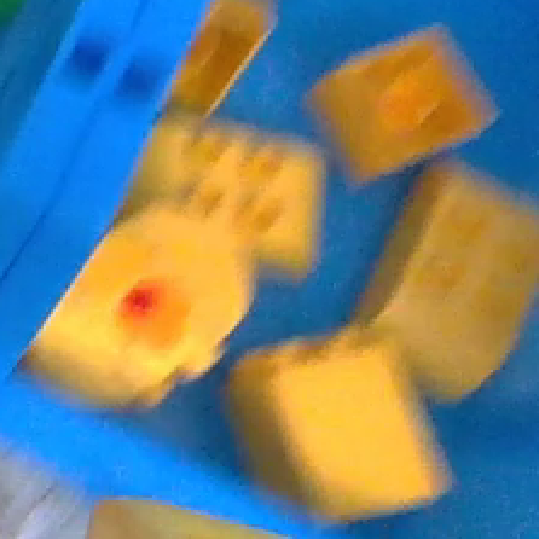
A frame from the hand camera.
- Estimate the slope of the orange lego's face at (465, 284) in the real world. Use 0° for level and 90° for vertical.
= 2 degrees.
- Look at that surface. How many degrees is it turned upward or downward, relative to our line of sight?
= Up by 14 degrees.
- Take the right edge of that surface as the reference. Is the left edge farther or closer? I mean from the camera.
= Closer.
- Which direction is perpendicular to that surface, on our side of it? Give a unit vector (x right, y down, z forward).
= [0.46, -0.20, -0.87]
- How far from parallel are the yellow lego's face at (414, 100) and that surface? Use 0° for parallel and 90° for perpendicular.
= 12 degrees.
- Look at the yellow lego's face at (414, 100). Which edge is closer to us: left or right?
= Left.
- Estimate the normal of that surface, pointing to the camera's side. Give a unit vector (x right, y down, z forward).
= [0.31, -0.09, -0.95]
